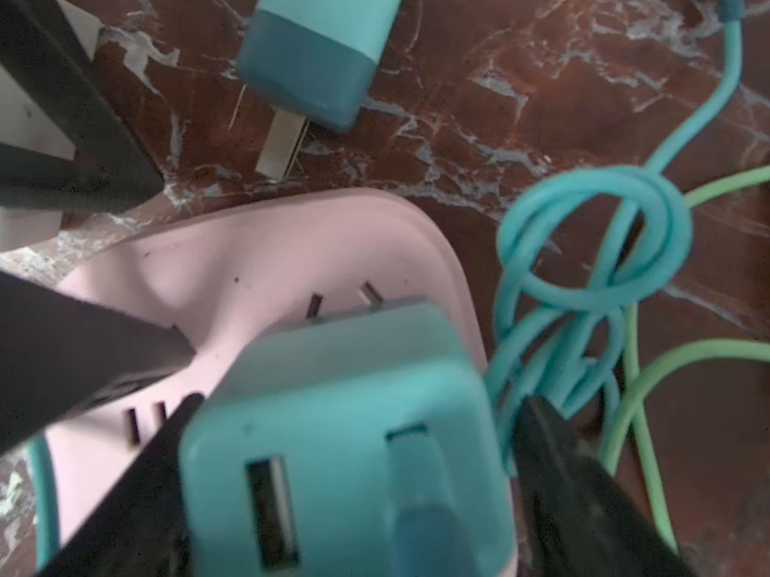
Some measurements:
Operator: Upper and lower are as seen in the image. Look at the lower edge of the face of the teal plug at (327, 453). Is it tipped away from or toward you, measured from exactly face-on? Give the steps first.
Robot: Normal (right, down, forward): [0.10, 0.08, -0.99]
Result: away
